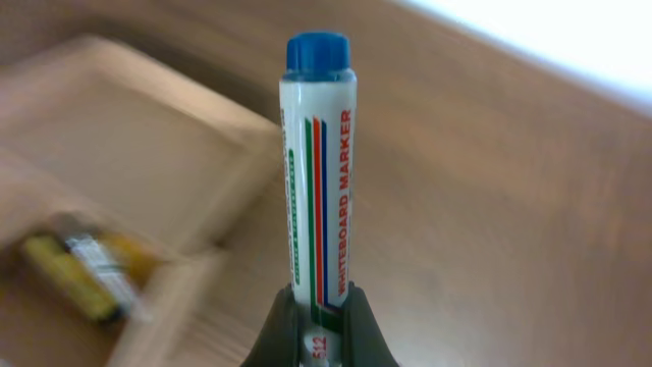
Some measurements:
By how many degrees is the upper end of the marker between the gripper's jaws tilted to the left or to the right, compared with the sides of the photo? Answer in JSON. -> {"direction": "left", "degrees": 1}
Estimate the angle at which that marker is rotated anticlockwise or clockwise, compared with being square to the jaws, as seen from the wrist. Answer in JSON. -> {"direction": "anticlockwise", "degrees": 1}
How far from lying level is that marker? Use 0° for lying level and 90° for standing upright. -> 24°
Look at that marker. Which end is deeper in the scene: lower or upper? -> lower
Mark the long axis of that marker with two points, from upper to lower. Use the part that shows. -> 317,33 and 322,366
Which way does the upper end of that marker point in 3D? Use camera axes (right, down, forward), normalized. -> (-0.01, -0.94, -0.34)
